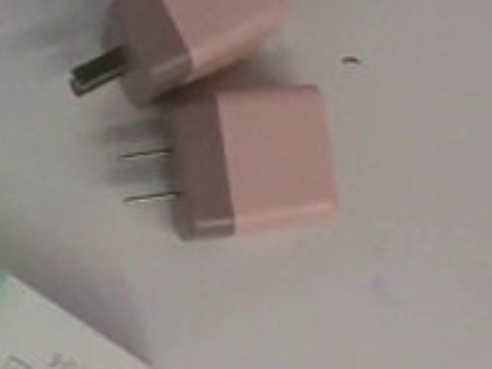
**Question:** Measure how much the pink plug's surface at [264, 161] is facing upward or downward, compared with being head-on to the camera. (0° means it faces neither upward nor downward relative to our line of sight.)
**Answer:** Up by 8°

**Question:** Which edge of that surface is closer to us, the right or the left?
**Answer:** Left

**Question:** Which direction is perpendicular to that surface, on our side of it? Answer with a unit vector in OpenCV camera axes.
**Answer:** x=0.25, y=-0.11, z=-0.96

